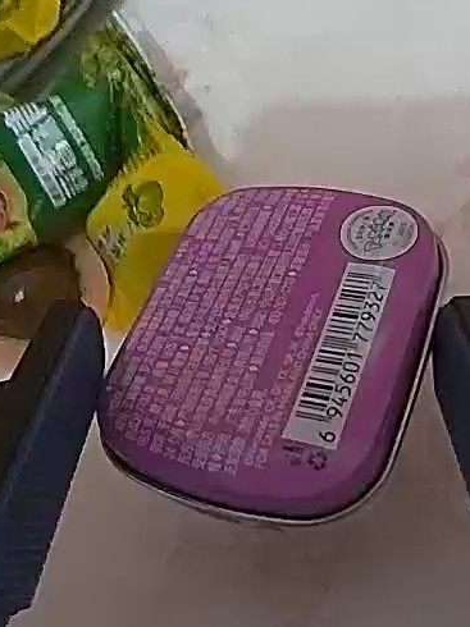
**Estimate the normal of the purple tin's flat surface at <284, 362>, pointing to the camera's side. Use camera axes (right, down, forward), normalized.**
[-0.21, -0.48, -0.85]

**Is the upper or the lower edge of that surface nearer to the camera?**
lower

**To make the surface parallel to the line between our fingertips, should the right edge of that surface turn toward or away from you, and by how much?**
turn it away from me by 10°

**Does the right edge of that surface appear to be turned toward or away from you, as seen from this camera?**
toward

